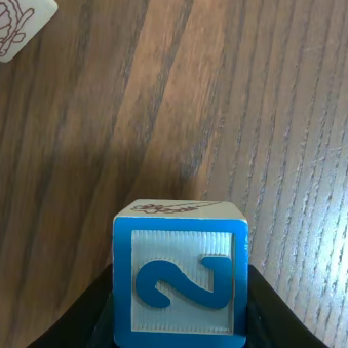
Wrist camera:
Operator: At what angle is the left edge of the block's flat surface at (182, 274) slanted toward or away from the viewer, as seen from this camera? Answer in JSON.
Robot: {"direction": "away", "degrees": 2}
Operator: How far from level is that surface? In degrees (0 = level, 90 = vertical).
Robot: 3°
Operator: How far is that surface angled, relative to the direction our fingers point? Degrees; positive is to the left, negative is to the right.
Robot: 3
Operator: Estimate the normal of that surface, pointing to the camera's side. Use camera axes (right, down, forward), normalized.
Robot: (-0.05, 0.07, -1.00)
